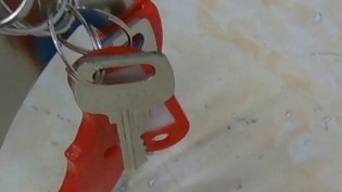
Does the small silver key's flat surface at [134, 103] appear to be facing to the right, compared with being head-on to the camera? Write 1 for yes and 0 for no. 1
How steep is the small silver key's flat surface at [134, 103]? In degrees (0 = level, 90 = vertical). 81 deg
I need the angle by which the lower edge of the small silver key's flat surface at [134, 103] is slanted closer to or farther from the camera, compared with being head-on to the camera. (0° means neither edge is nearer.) farther from the camera by 44 deg
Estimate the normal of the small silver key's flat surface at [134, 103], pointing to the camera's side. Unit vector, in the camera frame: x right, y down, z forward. x=0.35, y=0.65, z=-0.67
